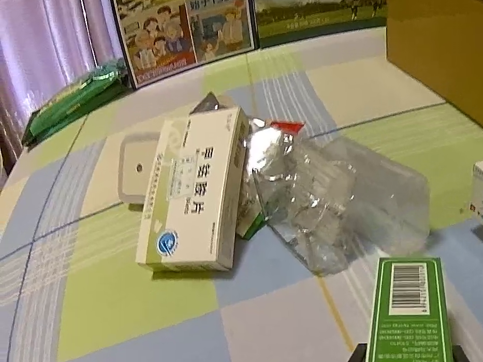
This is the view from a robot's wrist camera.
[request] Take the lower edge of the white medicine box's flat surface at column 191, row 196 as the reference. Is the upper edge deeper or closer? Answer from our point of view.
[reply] Deeper.
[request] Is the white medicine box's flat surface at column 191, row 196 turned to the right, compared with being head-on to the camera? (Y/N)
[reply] N
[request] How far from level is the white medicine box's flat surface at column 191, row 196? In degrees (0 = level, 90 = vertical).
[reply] 26 degrees.
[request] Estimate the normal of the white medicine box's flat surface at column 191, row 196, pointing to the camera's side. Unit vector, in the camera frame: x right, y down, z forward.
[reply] [-0.37, -0.42, -0.83]
